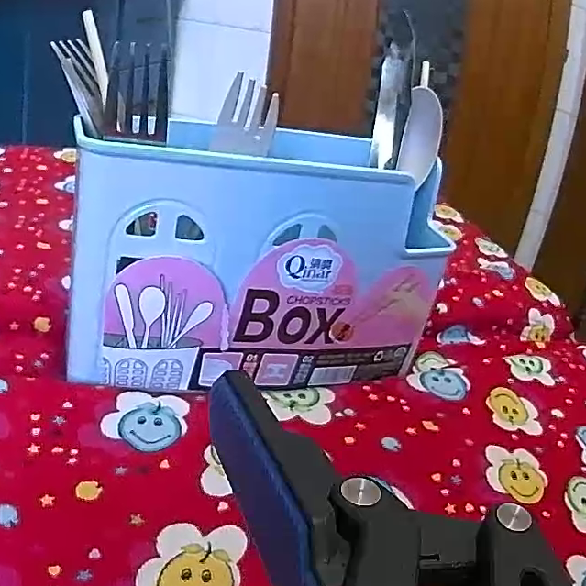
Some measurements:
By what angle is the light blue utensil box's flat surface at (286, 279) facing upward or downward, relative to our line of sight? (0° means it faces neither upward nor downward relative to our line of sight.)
30 deg downward
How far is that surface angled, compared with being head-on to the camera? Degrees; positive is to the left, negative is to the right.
-25
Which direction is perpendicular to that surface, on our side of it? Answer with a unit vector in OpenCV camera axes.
(0.37, 0.49, -0.79)
